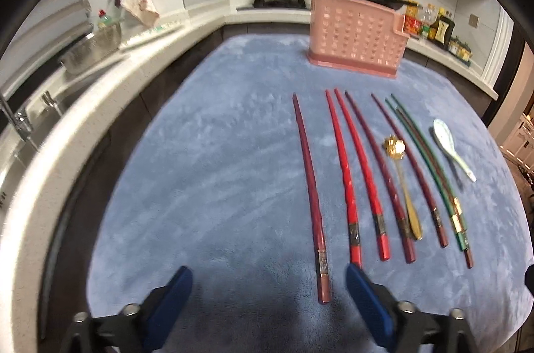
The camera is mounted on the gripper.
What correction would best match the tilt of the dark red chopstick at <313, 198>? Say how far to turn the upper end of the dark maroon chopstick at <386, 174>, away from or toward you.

0 degrees

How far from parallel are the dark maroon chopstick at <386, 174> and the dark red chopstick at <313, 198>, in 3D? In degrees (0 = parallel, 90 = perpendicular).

0 degrees

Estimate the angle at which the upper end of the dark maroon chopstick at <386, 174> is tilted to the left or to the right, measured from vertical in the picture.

left by 21 degrees

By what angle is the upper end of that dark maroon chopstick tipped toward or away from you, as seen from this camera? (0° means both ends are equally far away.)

away by 37 degrees

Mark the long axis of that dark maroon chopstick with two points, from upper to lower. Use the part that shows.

<345, 90> and <411, 263>

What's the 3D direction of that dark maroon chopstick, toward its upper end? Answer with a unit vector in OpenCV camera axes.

x=-0.02, y=-0.80, z=0.59

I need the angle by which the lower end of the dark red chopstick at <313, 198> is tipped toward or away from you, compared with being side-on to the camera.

toward by 39 degrees

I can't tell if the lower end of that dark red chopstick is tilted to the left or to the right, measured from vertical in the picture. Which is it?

right

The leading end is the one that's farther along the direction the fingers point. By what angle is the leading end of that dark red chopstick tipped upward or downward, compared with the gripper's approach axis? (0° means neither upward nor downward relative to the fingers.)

up by 47 degrees

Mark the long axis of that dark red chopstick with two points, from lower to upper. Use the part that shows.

<324, 303> and <294, 94>

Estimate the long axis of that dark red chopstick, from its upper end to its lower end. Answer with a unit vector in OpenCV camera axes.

x=0.02, y=0.81, z=-0.59

